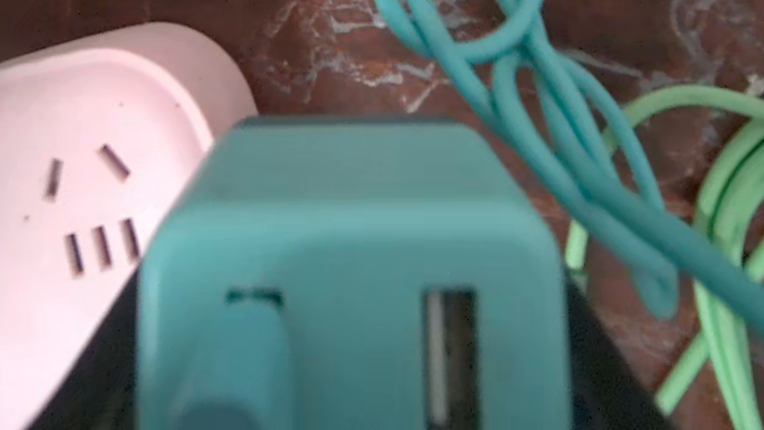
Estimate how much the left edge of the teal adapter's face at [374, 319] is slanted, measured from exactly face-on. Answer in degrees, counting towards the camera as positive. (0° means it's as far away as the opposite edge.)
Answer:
2
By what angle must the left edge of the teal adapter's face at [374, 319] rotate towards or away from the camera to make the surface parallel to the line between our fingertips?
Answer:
Turn it 1 degree towards the camera
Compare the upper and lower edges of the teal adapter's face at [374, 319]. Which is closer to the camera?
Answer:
Upper
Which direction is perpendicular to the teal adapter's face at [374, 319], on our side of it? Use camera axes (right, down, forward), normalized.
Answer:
x=0.05, y=0.34, z=-0.94
